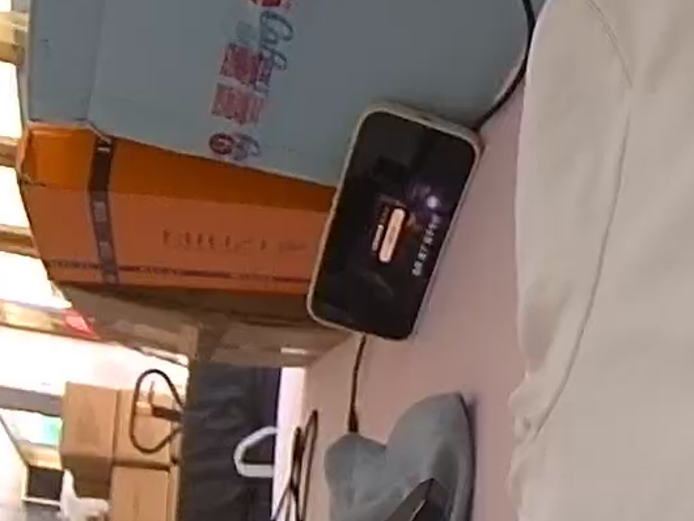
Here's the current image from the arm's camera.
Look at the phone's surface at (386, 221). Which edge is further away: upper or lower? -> lower
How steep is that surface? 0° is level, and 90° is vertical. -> 80°
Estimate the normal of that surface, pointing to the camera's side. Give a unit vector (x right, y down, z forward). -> x=-0.17, y=0.58, z=-0.80
